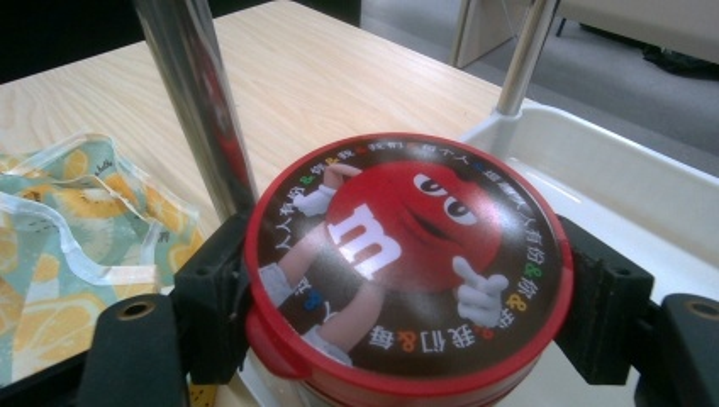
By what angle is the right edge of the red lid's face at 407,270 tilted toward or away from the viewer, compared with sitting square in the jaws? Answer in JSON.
{"direction": "away", "degrees": 1}
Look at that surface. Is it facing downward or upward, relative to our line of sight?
Up
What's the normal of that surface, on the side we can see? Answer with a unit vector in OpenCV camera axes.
x=0.03, y=-0.64, z=-0.77
